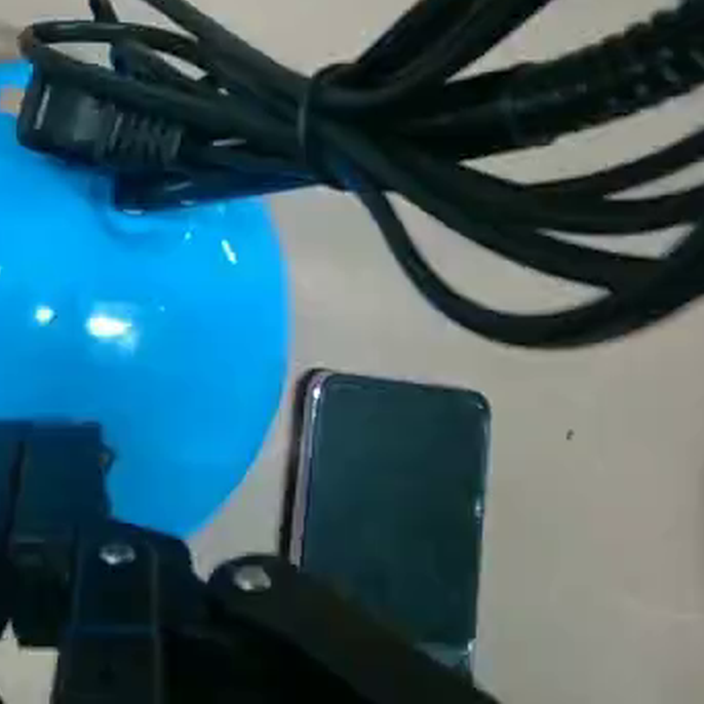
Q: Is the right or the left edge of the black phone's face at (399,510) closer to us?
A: Left
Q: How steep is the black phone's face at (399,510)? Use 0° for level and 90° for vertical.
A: 2 degrees
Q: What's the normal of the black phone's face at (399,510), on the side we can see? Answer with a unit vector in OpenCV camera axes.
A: (0.65, 0.05, -0.76)
